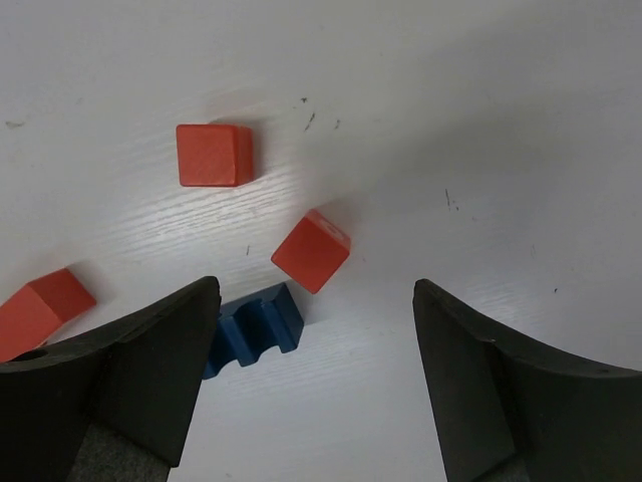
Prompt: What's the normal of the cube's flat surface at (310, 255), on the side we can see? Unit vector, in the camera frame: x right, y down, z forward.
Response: (-0.11, 0.21, -0.97)

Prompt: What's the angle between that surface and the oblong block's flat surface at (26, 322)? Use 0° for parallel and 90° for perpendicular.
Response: 1°.

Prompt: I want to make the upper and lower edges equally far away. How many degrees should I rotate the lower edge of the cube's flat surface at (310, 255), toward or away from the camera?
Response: Turn it 14° toward the camera.

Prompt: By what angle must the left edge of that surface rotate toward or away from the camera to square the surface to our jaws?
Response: Turn it 4° toward the camera.

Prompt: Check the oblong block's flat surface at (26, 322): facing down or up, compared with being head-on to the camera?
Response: Down.

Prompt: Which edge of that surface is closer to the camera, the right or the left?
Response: Right.

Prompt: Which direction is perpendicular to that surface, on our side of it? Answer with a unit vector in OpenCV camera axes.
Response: (-0.10, 0.23, -0.97)

